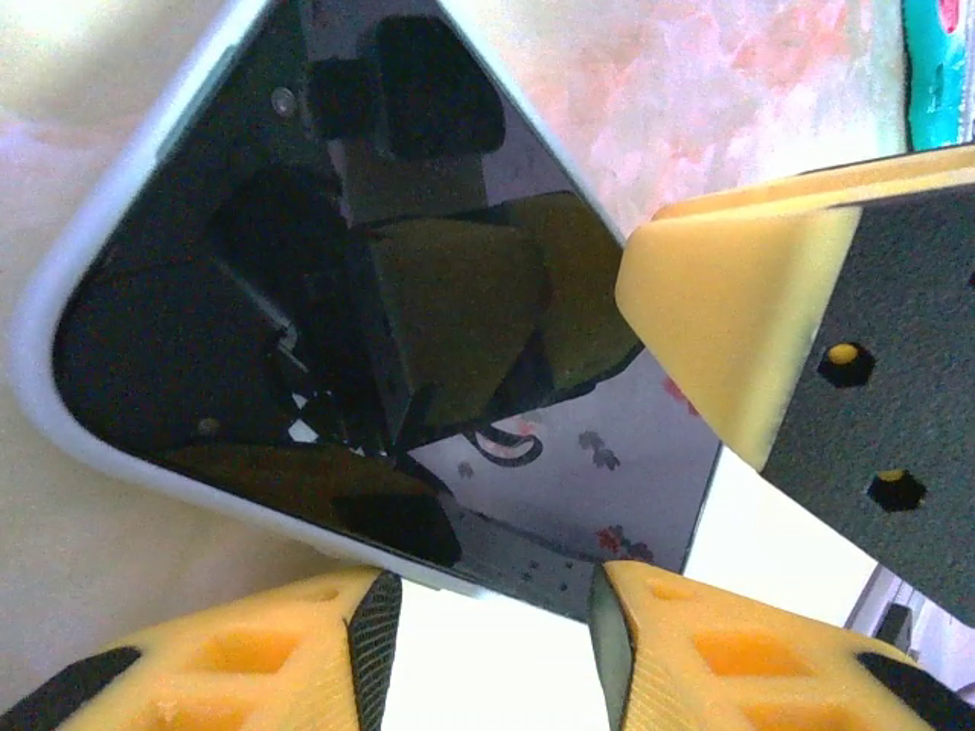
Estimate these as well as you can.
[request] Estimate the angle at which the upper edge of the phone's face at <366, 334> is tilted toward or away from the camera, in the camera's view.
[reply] 6° toward
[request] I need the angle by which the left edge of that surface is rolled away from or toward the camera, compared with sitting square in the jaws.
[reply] 42° toward
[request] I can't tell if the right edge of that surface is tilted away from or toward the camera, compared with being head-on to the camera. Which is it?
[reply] away
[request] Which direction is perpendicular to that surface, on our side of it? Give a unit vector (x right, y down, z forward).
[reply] x=0.66, y=0.13, z=-0.74
